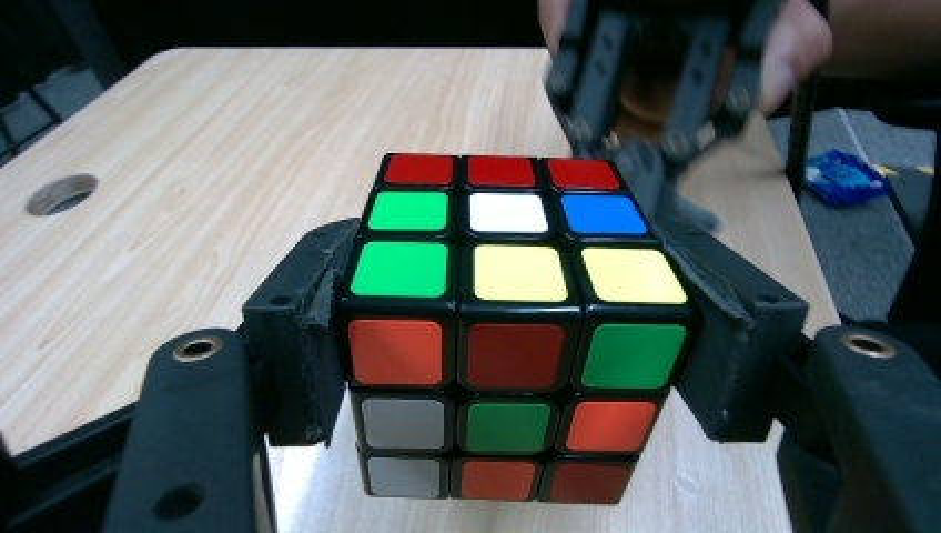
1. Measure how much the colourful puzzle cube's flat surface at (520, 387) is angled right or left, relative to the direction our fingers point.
left by 1 degree
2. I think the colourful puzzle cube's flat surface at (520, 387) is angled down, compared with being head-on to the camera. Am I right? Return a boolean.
true
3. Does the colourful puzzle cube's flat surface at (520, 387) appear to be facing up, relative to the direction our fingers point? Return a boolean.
false
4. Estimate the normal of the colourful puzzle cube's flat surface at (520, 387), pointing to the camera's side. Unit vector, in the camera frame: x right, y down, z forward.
[-0.01, 0.55, -0.83]
